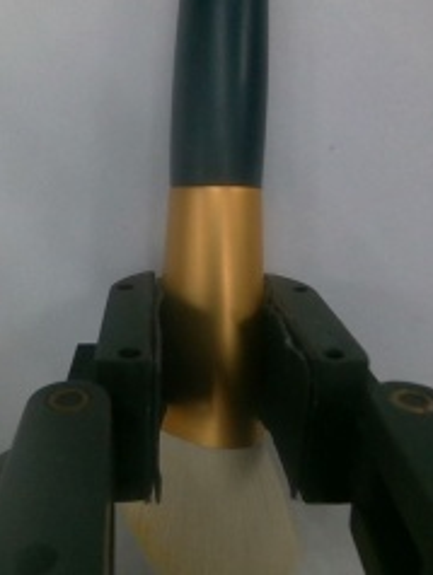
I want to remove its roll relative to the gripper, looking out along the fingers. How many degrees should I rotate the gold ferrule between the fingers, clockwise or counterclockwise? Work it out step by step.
Ends: upper column 213, row 187; lower column 209, row 445
Axis, lower to upper (right, down, forward): [0.02, -1.00, -0.04]
Fingers: [-0.10, -0.31, 0.94]
Result: 0 degrees
